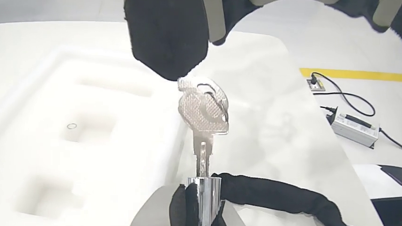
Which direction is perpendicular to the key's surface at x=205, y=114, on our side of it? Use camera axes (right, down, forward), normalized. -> x=0.13, y=-0.16, z=-0.98
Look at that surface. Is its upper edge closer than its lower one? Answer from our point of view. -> No
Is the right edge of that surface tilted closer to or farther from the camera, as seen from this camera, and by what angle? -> Farther by 8 deg
